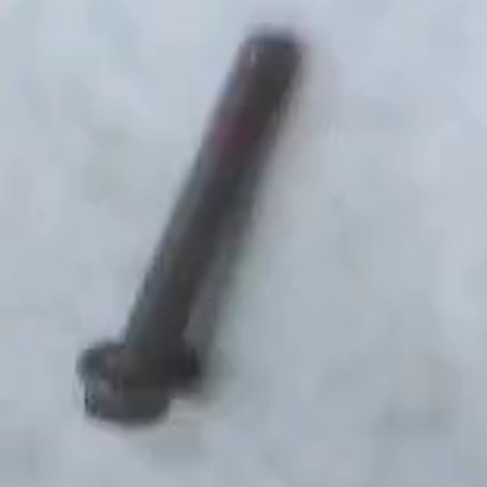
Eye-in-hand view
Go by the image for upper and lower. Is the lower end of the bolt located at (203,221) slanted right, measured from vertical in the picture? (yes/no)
No.
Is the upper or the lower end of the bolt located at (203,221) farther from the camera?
The lower end.
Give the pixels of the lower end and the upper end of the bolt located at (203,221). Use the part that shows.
(122,424) and (280,35)
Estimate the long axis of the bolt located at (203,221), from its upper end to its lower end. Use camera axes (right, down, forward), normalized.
(-0.28, 0.88, 0.39)
